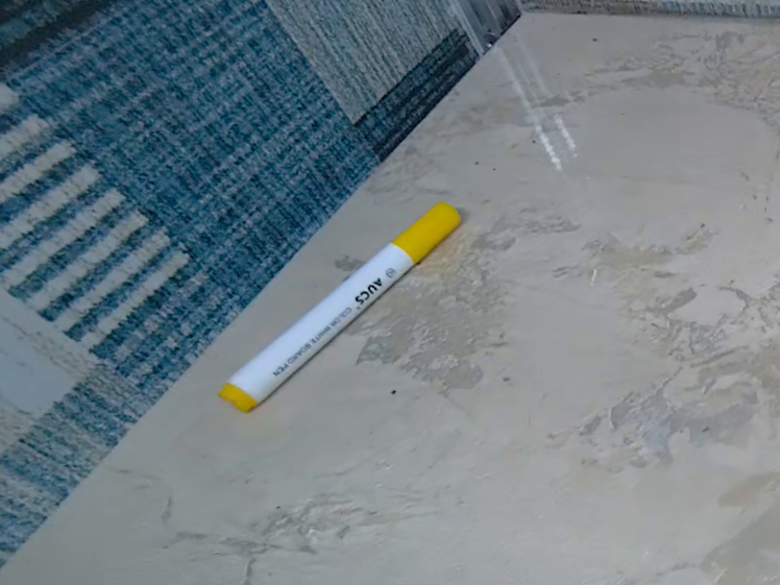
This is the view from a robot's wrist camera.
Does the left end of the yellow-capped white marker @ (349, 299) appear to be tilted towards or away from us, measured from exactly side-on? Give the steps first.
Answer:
Ends: left (229, 403); right (455, 209)
Axis, right to left (right, down, forward): (-0.66, 0.69, -0.29)
Result: towards us
